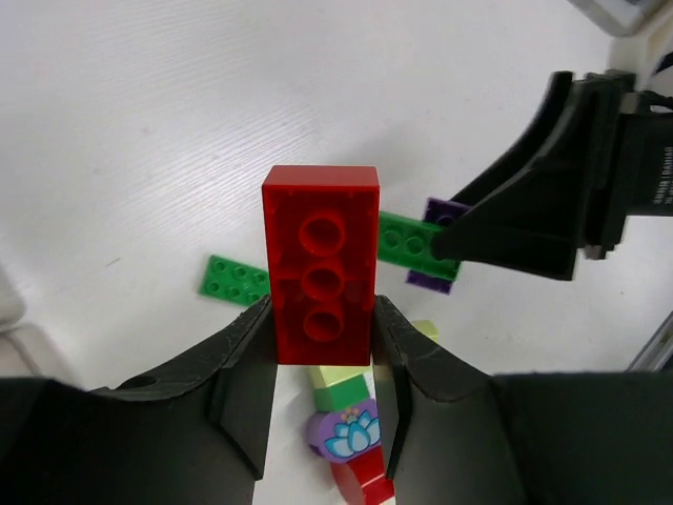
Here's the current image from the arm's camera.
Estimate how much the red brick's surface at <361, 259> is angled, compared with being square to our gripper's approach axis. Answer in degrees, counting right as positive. -2
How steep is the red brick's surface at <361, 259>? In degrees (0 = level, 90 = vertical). 42°
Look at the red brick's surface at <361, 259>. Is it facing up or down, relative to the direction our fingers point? up
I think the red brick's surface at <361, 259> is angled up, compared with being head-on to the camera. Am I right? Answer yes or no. no
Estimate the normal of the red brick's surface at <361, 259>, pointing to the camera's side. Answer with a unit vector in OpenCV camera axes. x=-0.04, y=0.48, z=-0.87
